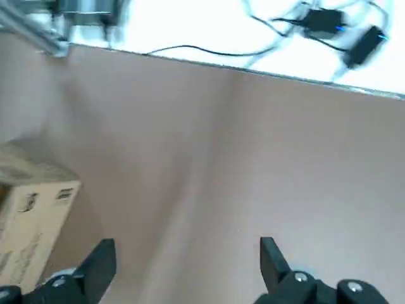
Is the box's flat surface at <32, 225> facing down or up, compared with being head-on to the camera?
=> Down
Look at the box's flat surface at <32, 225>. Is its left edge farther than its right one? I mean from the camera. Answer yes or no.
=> No
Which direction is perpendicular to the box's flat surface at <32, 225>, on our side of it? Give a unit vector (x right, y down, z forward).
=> x=0.91, y=0.39, z=-0.12
